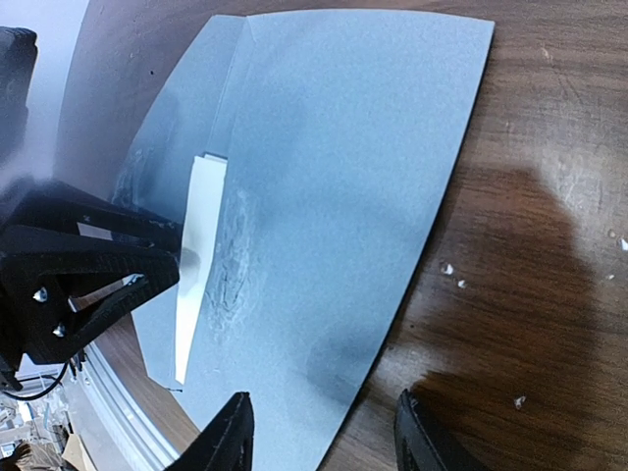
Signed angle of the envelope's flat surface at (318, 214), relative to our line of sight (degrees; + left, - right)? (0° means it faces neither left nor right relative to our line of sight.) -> 35
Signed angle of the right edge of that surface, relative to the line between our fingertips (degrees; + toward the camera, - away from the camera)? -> 35
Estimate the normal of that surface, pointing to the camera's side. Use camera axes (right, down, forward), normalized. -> x=-0.59, y=0.03, z=-0.81
